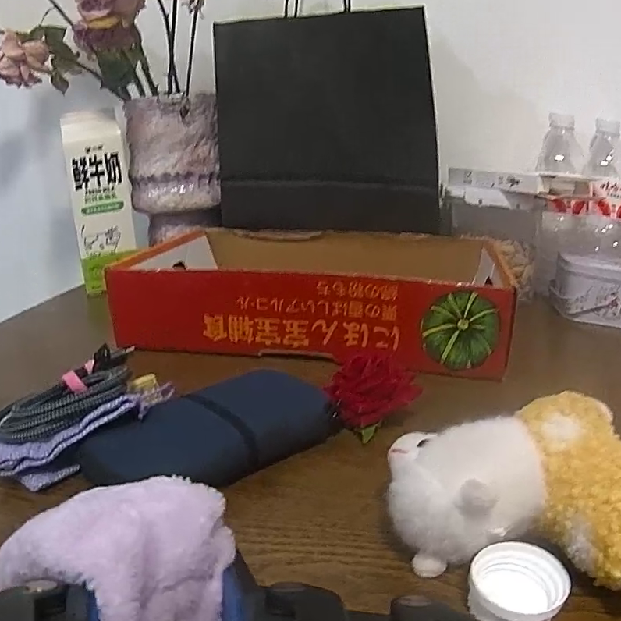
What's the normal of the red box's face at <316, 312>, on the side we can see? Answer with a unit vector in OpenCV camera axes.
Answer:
(-0.20, 0.31, -0.93)
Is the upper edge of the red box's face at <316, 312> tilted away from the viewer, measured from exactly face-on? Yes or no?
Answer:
no
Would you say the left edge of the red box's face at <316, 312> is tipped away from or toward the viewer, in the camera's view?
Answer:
away from the viewer
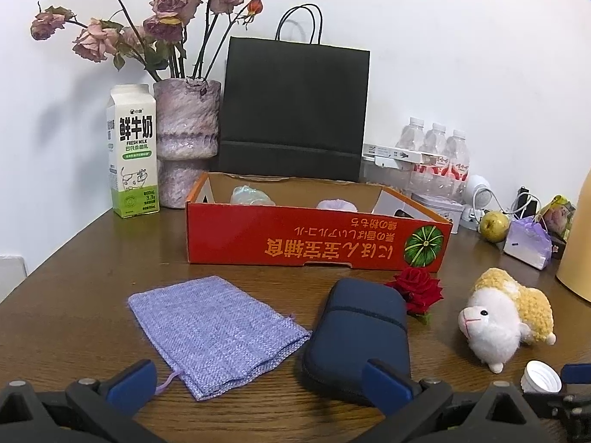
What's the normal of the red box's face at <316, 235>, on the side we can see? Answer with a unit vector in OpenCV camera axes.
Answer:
(0.16, 0.34, -0.92)
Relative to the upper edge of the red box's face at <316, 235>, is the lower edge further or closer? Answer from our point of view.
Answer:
further
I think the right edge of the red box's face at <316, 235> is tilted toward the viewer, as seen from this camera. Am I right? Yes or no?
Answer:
no
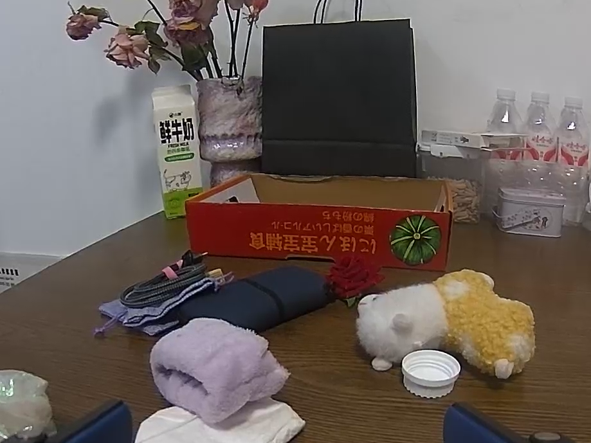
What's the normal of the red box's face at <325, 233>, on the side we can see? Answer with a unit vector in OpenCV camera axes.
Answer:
(-0.27, 0.29, -0.92)
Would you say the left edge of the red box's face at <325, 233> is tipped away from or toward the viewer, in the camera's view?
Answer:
away from the viewer
